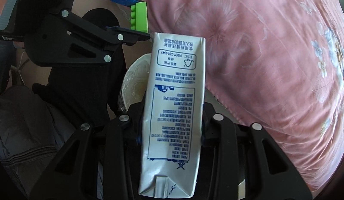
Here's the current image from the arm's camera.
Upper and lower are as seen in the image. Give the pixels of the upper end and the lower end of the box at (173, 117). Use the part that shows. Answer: (180, 34) and (163, 198)
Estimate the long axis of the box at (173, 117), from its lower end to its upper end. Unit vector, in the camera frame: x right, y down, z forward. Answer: x=0.10, y=-0.99, z=0.06
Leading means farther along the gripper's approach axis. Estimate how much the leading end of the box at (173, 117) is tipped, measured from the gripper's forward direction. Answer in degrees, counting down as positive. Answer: -55
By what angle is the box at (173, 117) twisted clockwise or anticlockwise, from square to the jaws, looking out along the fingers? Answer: clockwise by 7°
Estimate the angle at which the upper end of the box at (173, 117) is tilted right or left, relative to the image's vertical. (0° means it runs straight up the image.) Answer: right by 6°
